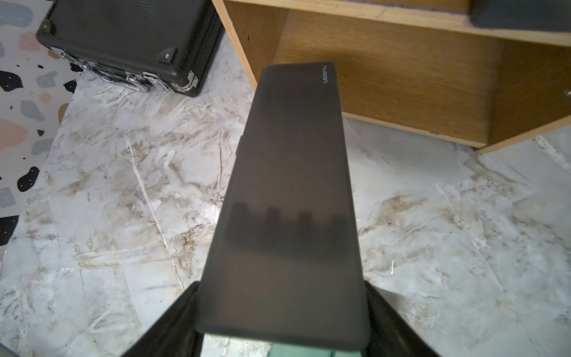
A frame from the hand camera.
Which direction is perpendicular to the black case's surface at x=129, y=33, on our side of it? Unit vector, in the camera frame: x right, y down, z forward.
[-0.14, -0.15, -0.98]
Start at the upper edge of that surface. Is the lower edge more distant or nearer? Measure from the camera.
Nearer
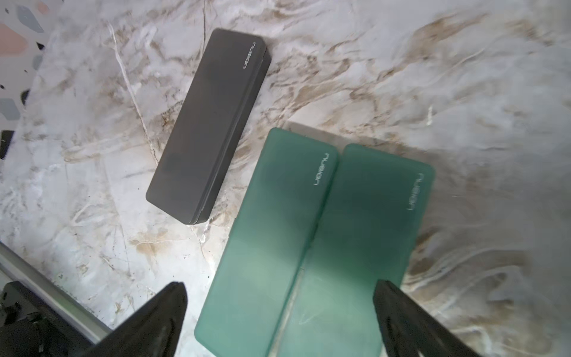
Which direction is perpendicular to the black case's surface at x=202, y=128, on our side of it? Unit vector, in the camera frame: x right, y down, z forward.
[-0.26, -0.16, -0.95]
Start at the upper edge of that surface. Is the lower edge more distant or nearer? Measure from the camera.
Nearer
